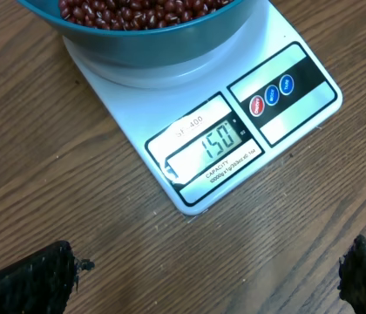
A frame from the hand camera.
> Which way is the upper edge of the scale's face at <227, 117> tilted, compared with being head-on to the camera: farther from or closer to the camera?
Farther
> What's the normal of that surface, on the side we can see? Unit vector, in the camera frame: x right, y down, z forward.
(-0.05, -0.13, -0.99)
